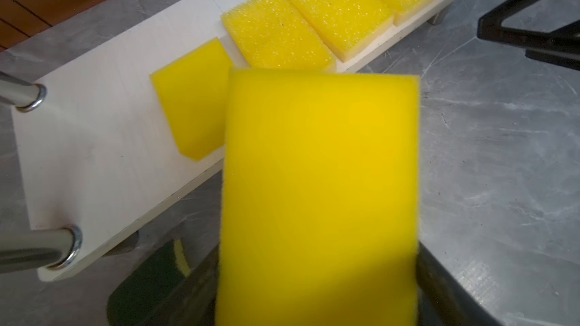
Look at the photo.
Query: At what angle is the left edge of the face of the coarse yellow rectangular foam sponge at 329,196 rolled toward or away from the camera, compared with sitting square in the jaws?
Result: Toward by 2°.
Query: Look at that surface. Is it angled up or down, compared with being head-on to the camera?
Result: Down.
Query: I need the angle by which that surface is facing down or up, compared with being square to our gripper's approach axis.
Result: Up by 31°.
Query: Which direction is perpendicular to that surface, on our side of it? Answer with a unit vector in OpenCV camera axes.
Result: x=-0.07, y=0.10, z=-0.99
